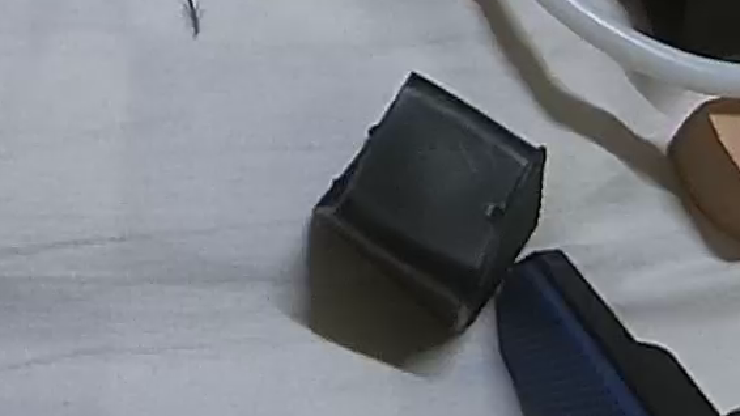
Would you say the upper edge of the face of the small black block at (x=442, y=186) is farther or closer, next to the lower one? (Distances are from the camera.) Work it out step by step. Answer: Normal (right, down, forward): (0.11, -0.27, -0.96)
Result: farther
